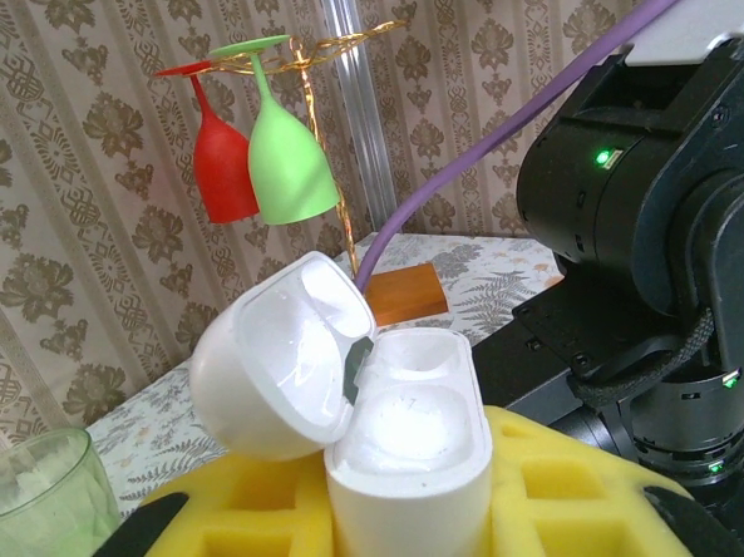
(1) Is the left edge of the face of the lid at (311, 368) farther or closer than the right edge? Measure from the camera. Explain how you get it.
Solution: Normal (right, down, forward): [0.65, -0.71, -0.26]
Result: closer
